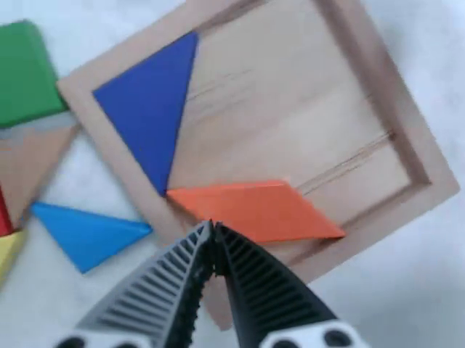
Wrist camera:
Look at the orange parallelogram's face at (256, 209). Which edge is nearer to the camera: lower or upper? upper
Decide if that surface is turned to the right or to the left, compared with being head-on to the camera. right
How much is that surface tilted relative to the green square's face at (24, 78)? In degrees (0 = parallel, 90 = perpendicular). 3 degrees
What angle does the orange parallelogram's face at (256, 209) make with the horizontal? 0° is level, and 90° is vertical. 4 degrees
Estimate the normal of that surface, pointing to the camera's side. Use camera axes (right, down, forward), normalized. x=0.09, y=0.09, z=-0.99
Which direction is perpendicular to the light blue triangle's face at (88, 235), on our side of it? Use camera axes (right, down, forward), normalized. x=0.02, y=0.11, z=-0.99
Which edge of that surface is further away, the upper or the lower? lower
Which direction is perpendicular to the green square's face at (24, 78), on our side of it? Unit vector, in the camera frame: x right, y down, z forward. x=0.04, y=0.10, z=-0.99
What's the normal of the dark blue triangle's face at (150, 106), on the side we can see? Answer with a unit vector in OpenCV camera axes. x=0.04, y=0.10, z=-0.99
